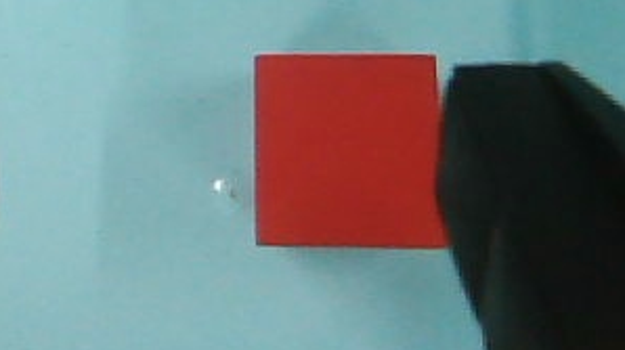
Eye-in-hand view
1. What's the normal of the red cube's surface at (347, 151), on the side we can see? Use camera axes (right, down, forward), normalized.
[0.03, -0.07, -1.00]
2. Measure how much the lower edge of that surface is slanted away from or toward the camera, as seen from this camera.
5 degrees toward the camera
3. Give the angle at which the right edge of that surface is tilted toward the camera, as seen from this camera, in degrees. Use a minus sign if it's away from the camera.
-3
